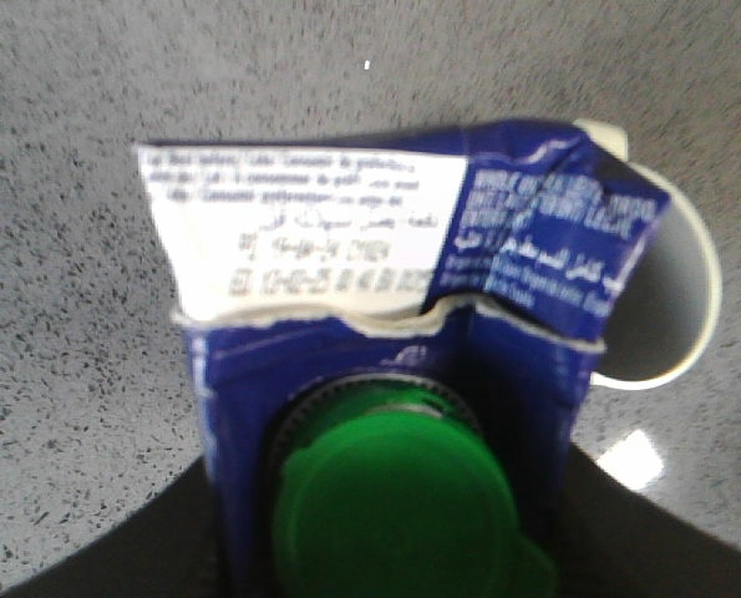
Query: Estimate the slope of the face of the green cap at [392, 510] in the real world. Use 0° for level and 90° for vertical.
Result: 18 deg
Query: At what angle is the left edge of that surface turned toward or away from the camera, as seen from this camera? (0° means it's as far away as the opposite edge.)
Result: Toward the camera by 7 deg
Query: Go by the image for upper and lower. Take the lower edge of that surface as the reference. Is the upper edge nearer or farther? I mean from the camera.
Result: Nearer
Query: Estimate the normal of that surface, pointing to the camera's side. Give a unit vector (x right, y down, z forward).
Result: (0.07, 0.15, -0.99)
